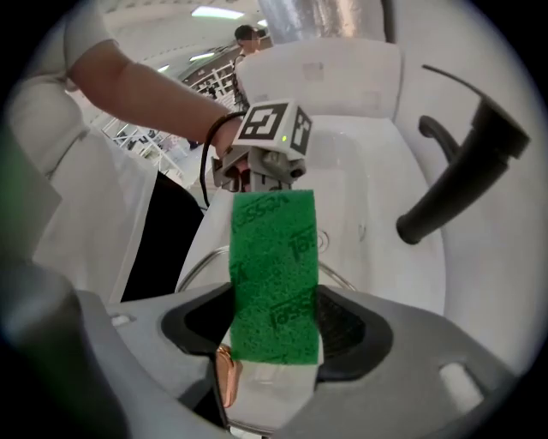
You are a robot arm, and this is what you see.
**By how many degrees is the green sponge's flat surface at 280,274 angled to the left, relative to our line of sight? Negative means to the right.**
3

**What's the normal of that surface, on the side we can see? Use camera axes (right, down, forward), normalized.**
[-0.11, -0.20, -0.97]

